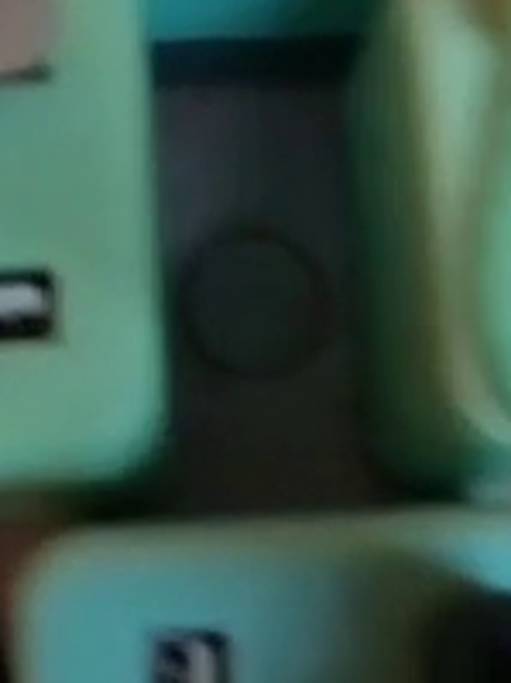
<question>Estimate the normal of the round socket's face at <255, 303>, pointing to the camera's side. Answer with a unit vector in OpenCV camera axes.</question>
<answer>[0.12, -0.28, -0.95]</answer>
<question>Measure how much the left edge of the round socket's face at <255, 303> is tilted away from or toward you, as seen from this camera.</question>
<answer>7° toward</answer>
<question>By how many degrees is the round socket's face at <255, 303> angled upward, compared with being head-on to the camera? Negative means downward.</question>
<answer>18</answer>
